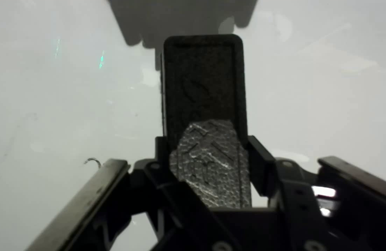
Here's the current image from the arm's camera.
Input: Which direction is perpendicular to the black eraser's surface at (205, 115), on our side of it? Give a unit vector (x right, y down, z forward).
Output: (0.15, -0.15, -0.98)
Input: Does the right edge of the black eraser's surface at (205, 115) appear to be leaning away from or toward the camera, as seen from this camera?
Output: Away from the camera
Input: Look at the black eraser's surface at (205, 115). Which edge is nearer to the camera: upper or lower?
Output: The lower edge
